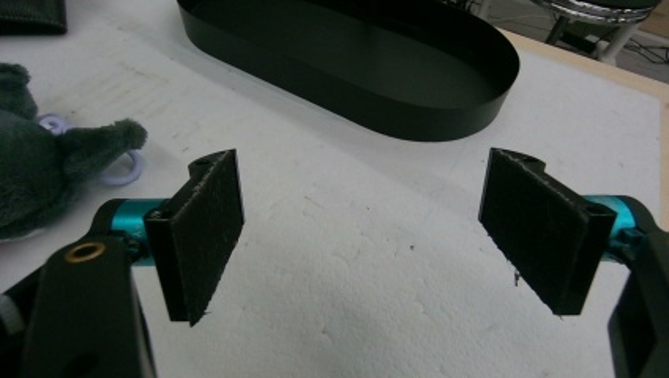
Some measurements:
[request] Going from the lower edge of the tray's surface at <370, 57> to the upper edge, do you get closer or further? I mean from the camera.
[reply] further
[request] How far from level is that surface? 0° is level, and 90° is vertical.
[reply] 2 deg
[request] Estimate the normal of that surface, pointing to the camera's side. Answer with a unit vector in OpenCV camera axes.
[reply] (0.06, -0.61, -0.79)
